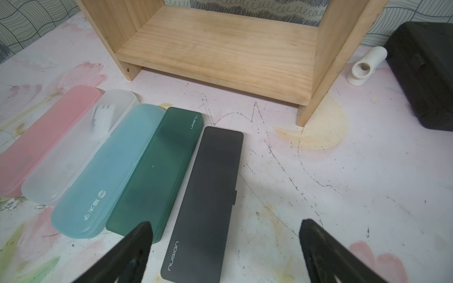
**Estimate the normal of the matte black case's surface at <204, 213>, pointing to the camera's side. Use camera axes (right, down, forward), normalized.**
[-0.01, -0.45, -0.89]

